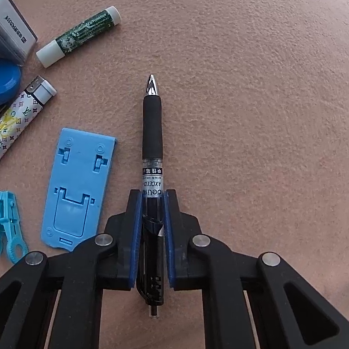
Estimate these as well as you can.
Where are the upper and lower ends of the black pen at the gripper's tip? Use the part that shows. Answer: (x=151, y=74) and (x=152, y=317)
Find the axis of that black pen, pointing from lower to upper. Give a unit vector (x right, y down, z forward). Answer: (-0.04, -0.96, 0.27)
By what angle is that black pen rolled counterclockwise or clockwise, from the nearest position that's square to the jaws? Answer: 0 deg
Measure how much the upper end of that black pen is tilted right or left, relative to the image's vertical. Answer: 0 deg
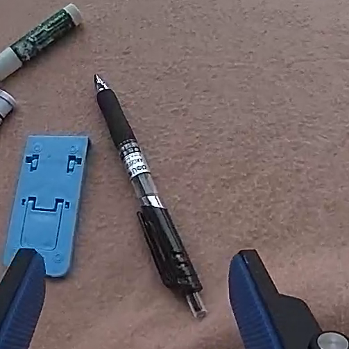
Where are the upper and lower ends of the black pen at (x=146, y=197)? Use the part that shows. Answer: (x=98, y=74) and (x=195, y=320)
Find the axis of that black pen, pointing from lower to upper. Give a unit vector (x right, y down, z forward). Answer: (-0.37, -0.83, 0.42)
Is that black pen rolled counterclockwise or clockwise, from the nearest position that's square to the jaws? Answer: Counterclockwise
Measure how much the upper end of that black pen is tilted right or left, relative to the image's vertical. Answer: 22 deg left
